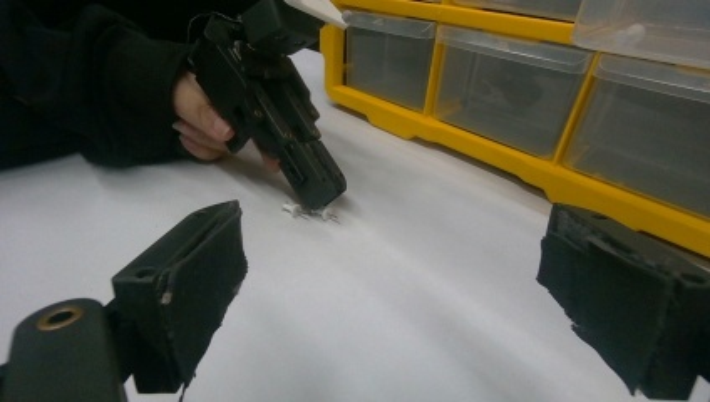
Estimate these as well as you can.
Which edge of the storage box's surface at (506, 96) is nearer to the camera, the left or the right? right
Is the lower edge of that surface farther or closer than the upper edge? farther
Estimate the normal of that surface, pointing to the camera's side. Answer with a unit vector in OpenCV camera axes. (-0.72, 0.39, -0.58)
